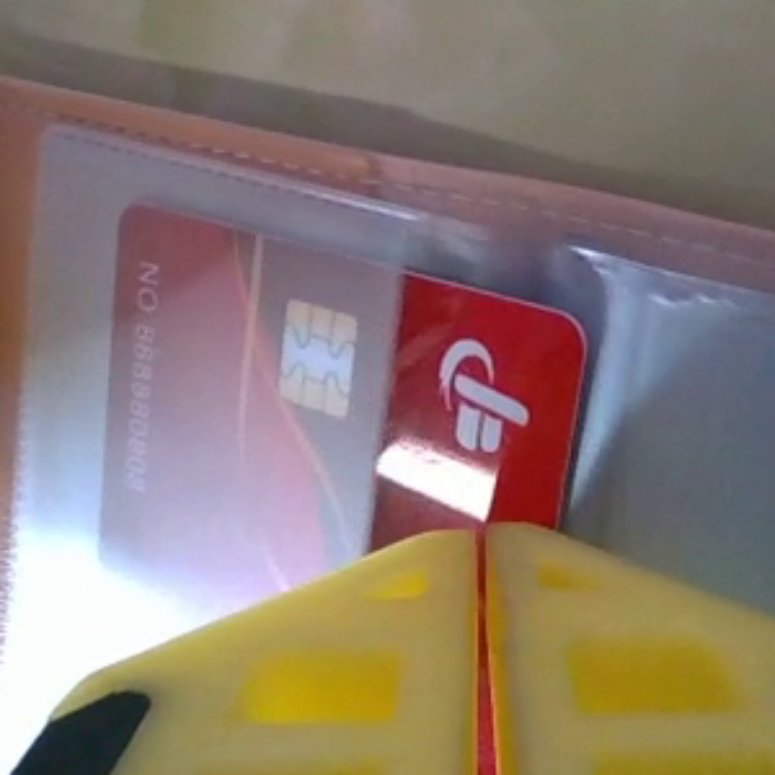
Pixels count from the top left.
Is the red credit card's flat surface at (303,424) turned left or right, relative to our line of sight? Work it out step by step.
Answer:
Normal (right, down, forward): (-0.47, 0.30, -0.83)
Result: Left
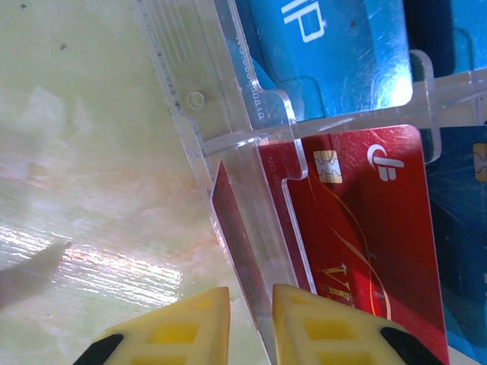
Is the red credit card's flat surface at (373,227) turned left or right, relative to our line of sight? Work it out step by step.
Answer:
Normal (right, down, forward): (-0.70, 0.41, -0.58)
Result: Left
